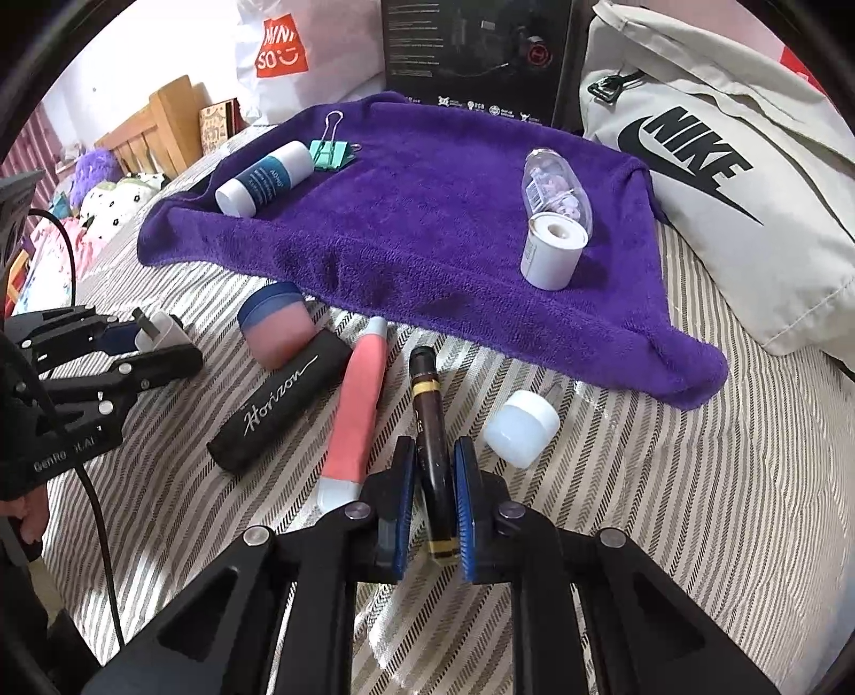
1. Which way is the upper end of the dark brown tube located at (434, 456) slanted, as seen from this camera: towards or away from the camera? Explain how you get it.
Ends: upper (421, 346); lower (447, 564)
Axis, lower to upper (right, down, forward): x=-0.11, y=-0.83, z=0.55
Result: away from the camera
